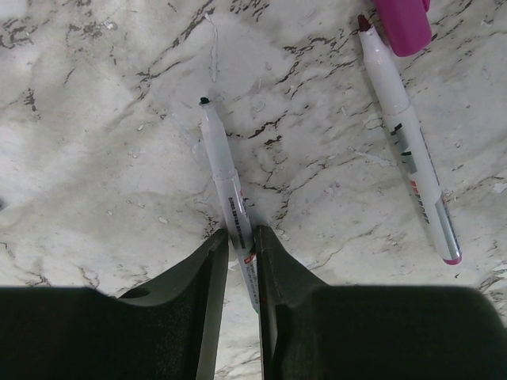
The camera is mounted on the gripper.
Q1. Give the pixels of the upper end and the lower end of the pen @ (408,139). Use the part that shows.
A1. (361,14) and (453,264)

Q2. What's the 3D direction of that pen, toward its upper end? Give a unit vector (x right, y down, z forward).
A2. (-0.54, -0.69, -0.49)

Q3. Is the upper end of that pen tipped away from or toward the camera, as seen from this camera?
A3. Toward.

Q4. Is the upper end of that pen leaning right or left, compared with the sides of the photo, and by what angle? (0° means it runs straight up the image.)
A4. 20° left.

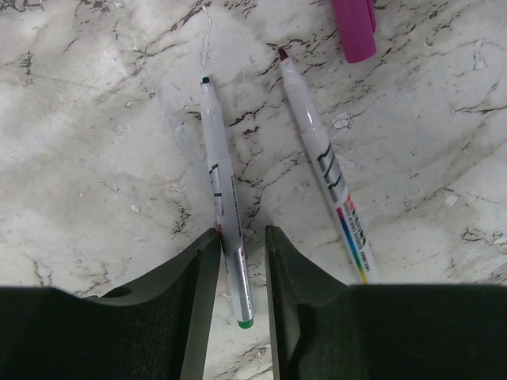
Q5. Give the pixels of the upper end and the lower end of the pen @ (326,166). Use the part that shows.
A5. (279,48) and (371,283)

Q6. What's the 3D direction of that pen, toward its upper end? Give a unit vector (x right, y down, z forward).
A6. (-0.43, -0.81, -0.41)

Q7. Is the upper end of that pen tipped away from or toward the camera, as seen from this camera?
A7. Toward.

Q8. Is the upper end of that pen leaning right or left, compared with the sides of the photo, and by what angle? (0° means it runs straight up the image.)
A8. 22° left.

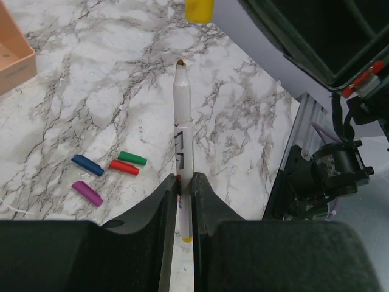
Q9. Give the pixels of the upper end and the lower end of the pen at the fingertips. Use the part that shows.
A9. (181,59) and (186,242)

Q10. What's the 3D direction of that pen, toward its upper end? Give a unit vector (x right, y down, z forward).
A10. (0.00, -0.87, -0.49)

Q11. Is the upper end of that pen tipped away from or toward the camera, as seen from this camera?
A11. Toward.

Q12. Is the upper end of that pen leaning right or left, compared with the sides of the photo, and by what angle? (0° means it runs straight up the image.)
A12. 2° left.

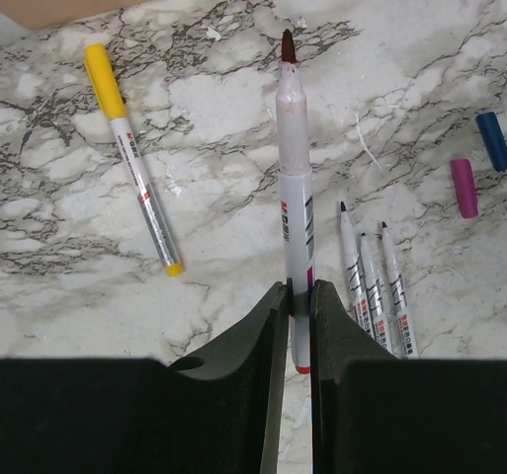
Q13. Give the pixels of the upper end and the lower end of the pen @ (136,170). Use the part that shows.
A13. (90,45) and (176,275)

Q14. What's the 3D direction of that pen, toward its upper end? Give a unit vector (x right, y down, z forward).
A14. (-0.31, -0.94, -0.13)

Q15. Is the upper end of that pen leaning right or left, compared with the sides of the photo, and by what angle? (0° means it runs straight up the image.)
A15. 21° left.

